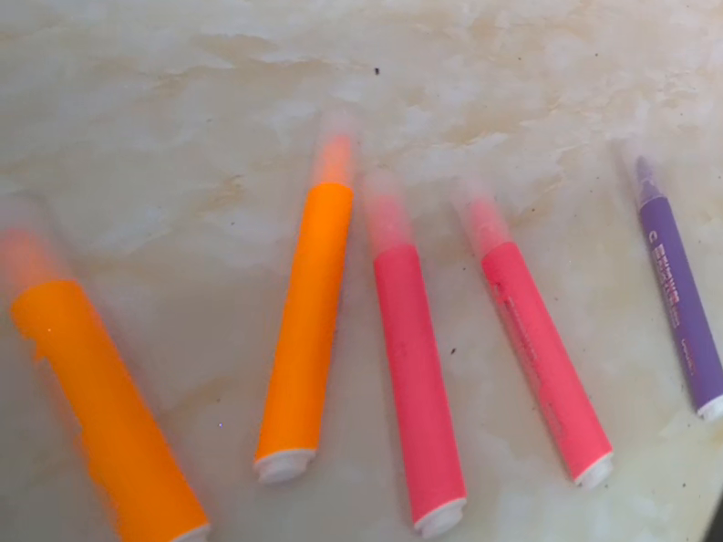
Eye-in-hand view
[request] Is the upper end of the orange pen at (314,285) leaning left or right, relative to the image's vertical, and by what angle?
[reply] 10° right
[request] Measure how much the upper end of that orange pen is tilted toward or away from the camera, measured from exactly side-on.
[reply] 28° away
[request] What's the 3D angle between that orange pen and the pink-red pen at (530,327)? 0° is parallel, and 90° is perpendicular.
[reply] 20°
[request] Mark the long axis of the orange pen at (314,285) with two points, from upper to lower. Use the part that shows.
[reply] (345,116) and (278,482)
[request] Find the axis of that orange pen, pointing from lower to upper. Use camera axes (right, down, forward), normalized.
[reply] x=0.03, y=-0.88, z=0.47
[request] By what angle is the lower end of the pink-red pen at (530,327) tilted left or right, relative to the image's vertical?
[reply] 23° right
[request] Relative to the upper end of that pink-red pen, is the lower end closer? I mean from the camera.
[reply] yes
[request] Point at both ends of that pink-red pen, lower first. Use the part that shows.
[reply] (597,484) and (466,180)
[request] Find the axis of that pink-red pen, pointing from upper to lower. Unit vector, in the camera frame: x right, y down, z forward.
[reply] x=0.32, y=0.84, z=-0.43
